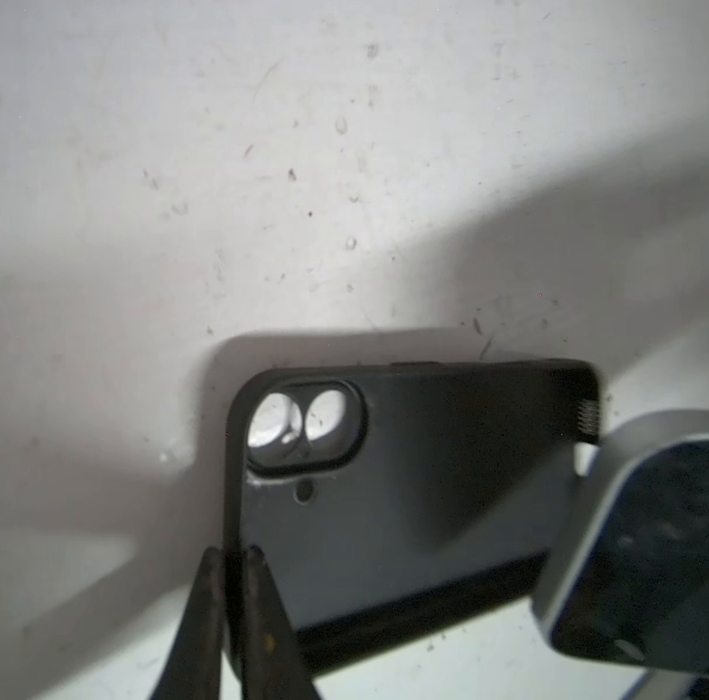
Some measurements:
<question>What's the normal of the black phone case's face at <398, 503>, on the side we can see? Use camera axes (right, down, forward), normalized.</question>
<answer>[0.62, 0.16, -0.77]</answer>
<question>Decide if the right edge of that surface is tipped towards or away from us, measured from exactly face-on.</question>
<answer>Away from us</answer>
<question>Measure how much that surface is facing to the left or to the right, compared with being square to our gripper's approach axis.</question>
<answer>To the right by 21°</answer>
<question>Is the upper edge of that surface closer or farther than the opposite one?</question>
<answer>Closer</answer>
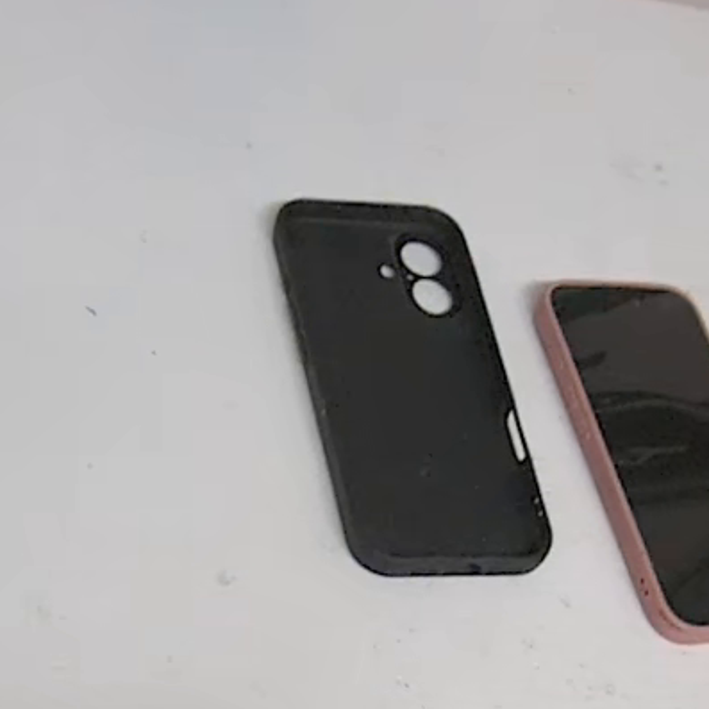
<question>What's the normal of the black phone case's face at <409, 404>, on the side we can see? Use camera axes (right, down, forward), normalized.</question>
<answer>[0.28, -0.68, -0.68]</answer>
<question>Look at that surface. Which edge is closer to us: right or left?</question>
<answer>The left edge</answer>
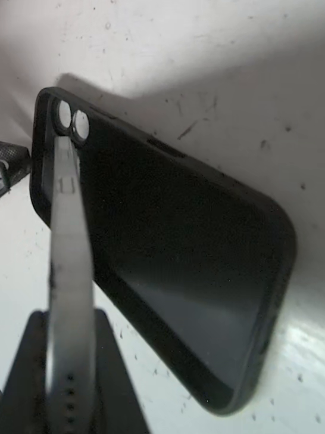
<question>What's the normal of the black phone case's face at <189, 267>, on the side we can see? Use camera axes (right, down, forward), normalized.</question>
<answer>[-0.70, 0.21, -0.68]</answer>
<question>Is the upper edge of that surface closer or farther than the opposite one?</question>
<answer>Closer</answer>
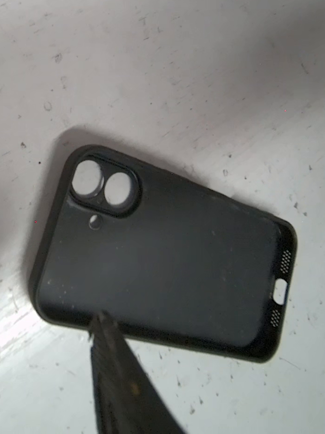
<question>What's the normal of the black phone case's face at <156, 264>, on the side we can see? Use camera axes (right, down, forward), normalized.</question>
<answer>[0.62, 0.16, -0.77]</answer>
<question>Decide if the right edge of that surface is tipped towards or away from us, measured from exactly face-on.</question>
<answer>Away from us</answer>
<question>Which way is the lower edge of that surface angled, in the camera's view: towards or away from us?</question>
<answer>Away from us</answer>
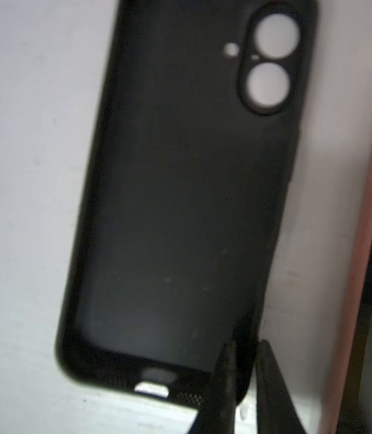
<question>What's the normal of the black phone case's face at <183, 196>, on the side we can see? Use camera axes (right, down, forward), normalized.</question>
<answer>[-0.30, 0.04, -0.95]</answer>
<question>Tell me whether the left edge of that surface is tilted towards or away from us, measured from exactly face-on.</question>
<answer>Away from us</answer>
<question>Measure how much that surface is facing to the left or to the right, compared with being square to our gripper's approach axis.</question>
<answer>To the left by 5°</answer>
